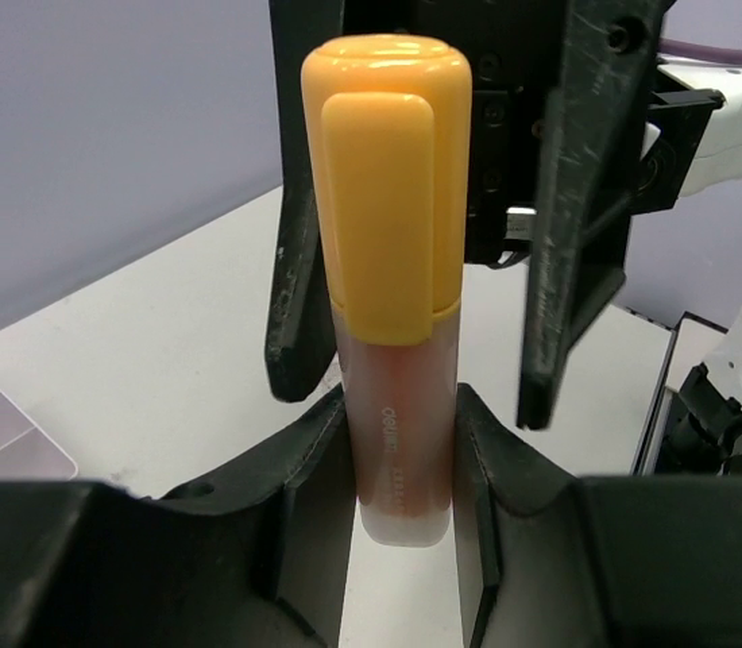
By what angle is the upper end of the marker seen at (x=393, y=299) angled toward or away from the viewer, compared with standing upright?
1 degree away.
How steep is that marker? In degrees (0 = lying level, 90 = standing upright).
80 degrees.
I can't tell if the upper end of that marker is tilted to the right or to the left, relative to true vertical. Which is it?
Left.
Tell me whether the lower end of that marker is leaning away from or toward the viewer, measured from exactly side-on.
Away.
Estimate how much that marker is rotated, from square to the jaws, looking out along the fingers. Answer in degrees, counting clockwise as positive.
0
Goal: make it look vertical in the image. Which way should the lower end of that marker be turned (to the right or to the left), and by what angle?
Turn it 3 degrees left.
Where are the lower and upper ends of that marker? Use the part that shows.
(x=408, y=547) and (x=378, y=36)
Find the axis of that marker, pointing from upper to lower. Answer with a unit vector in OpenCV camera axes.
x=0.07, y=0.76, z=0.64
